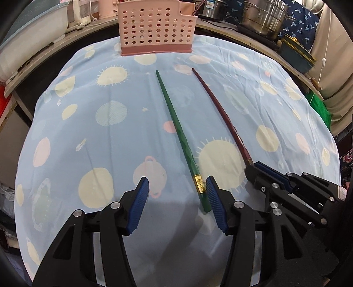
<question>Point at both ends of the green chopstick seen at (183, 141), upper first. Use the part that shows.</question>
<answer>(156, 70) and (209, 212)</answer>
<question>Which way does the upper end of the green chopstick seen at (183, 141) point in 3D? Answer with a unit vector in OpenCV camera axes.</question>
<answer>(-0.29, -0.84, 0.46)</answer>
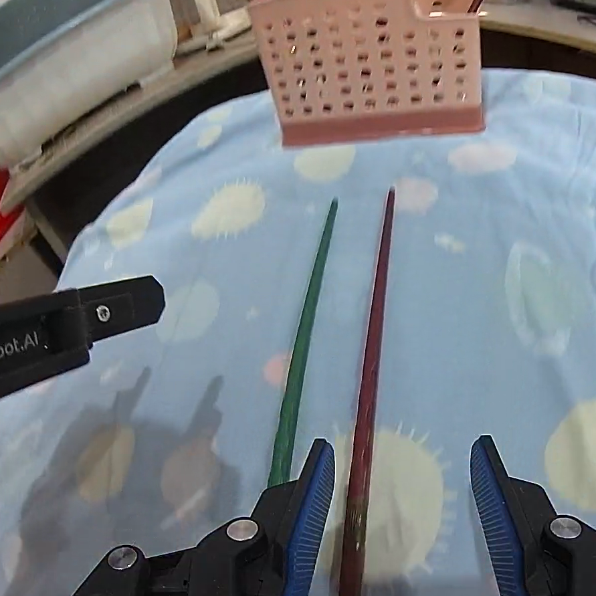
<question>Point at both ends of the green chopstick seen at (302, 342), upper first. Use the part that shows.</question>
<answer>(335, 199) and (277, 488)</answer>
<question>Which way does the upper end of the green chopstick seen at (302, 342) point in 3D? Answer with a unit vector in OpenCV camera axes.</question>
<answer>(0.18, -0.73, 0.66)</answer>
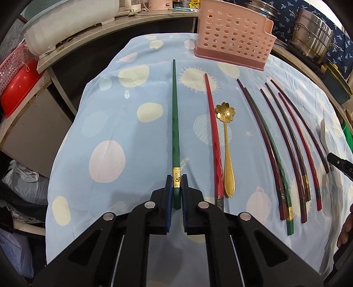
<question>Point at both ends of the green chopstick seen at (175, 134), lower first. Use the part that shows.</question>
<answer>(177, 210) and (173, 59)</answer>
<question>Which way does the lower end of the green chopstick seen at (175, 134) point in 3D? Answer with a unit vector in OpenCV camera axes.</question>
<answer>(0.02, 0.88, -0.48)</answer>
